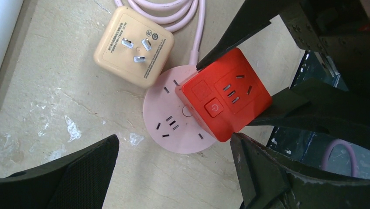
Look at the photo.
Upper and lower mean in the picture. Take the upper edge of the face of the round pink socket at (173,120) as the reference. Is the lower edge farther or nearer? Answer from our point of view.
Farther.

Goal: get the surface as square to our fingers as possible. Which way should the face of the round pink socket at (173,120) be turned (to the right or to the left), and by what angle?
Turn it 14° left.

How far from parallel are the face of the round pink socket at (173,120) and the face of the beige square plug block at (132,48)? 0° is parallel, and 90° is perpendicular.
2°.

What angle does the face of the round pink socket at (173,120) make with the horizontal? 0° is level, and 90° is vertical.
2°.

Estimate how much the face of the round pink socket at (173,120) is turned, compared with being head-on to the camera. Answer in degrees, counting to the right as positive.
7

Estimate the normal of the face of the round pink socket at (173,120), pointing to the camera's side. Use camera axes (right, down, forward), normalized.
[0.18, 0.13, -0.97]

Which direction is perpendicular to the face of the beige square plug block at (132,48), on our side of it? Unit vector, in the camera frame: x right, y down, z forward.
[0.21, 0.16, -0.96]

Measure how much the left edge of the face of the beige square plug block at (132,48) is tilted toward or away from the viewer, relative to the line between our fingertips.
12° toward.

